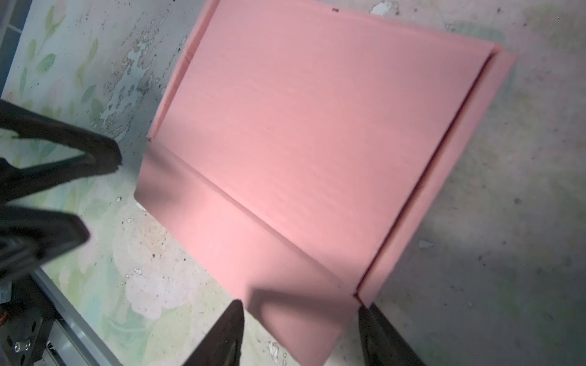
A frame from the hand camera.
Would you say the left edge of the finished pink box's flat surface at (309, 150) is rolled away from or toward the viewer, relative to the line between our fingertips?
away
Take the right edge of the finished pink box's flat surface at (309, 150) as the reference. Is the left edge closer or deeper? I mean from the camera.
deeper
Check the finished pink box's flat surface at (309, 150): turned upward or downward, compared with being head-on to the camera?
up
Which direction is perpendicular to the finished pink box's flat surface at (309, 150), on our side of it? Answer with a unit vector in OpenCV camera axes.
[-0.36, -0.15, -0.92]
